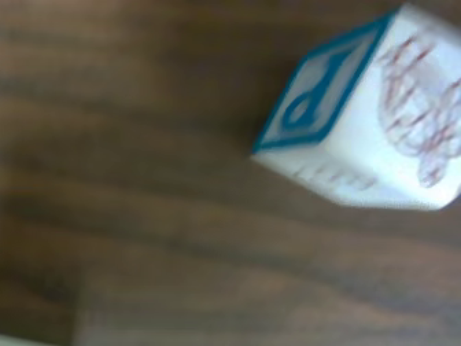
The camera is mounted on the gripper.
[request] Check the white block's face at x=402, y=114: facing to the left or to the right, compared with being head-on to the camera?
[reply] Right.
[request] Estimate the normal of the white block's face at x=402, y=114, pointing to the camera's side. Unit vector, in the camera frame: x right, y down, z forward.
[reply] (0.42, 0.00, -0.91)
